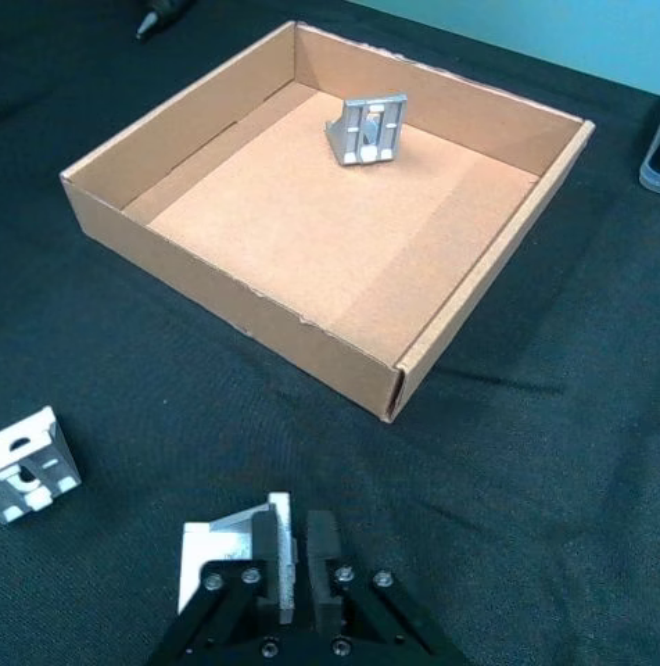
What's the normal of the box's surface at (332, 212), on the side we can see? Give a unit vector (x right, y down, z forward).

[0.08, -0.58, -0.81]

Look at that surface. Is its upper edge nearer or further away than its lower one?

Further away

